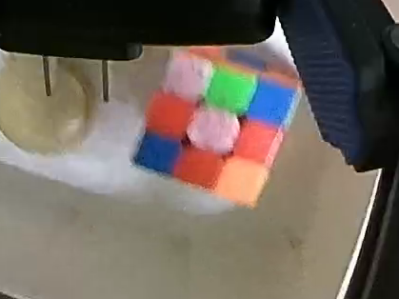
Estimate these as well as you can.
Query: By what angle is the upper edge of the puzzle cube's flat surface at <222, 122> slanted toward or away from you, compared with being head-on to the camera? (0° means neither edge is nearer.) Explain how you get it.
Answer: Normal (right, down, forward): (-0.13, 0.28, -0.95)
Result: toward me by 14 degrees
